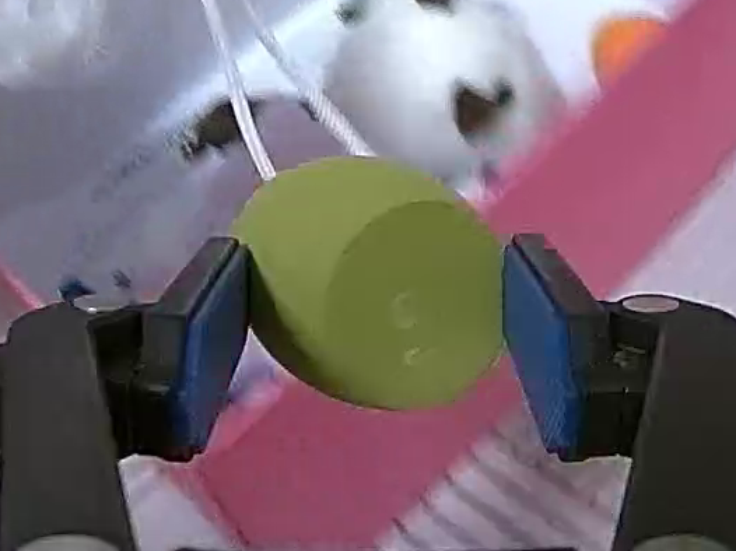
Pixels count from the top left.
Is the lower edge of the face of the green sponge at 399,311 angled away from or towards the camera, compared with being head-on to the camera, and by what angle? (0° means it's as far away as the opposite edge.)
15 deg away from the camera

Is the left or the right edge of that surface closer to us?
the left edge

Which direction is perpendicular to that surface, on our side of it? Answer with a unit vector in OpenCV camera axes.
(0.35, 0.21, -0.91)

